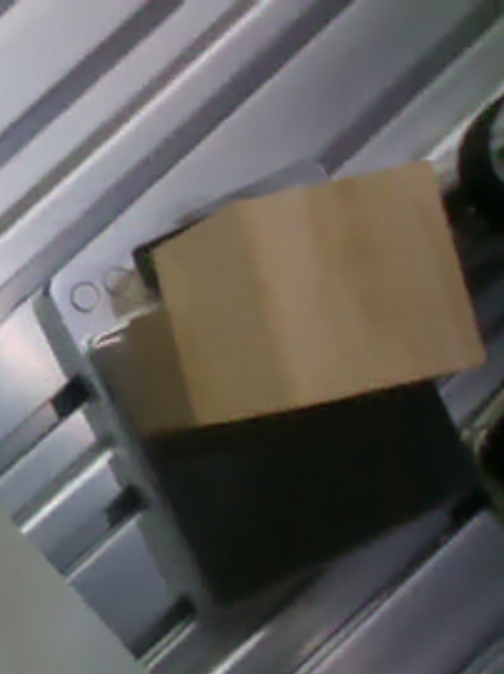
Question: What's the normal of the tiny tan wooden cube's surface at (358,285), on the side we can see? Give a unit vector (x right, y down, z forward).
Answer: (0.44, -0.15, -0.88)

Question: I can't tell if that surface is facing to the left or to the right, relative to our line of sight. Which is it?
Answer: Right

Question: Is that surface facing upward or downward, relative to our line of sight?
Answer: Up

